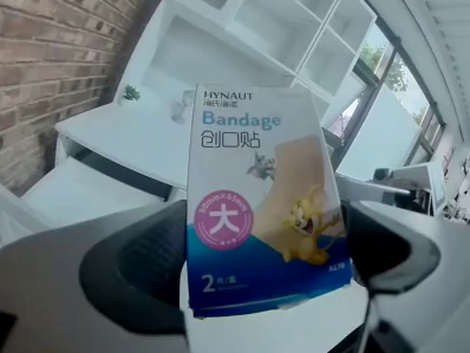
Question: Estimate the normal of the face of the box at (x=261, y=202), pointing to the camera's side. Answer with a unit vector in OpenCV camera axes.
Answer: [-0.06, -0.15, -0.99]

